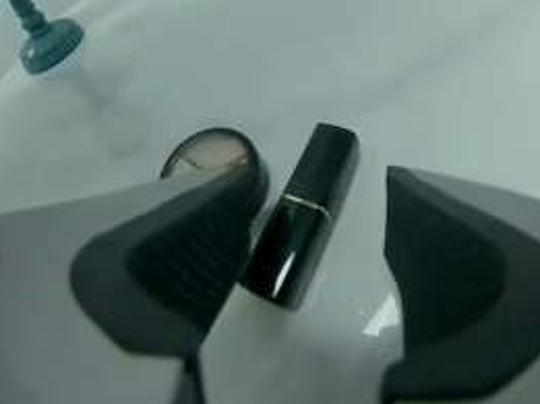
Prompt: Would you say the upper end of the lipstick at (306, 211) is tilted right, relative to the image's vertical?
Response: Yep.

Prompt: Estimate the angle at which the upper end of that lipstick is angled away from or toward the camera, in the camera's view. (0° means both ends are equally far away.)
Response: 12° away.

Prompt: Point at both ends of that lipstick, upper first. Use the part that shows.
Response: (343, 128) and (264, 299)

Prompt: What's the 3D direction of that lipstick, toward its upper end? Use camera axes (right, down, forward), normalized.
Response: [0.46, -0.87, 0.17]

